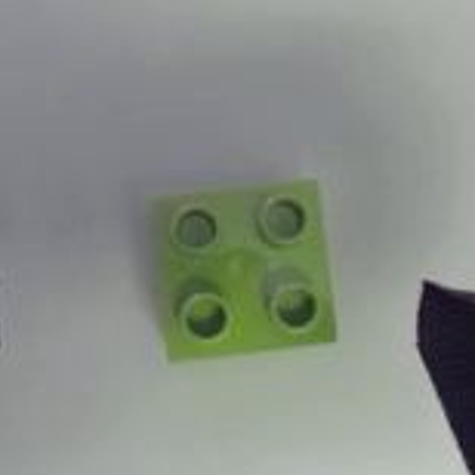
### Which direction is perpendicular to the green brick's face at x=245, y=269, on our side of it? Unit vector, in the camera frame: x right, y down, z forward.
x=0.01, y=-0.07, z=-1.00

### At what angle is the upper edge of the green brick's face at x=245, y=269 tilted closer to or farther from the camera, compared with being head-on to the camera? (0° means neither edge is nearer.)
1 degree farther

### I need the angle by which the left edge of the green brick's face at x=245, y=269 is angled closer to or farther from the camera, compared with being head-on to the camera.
1 degree closer

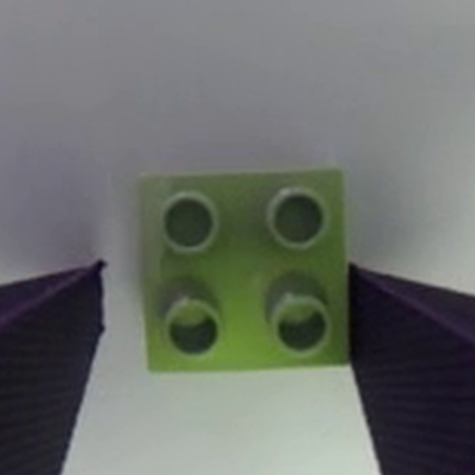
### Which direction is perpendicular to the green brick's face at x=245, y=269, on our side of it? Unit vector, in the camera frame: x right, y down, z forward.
x=-0.02, y=0.14, z=-0.99

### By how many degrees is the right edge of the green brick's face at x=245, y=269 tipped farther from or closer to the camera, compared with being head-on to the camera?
0 degrees

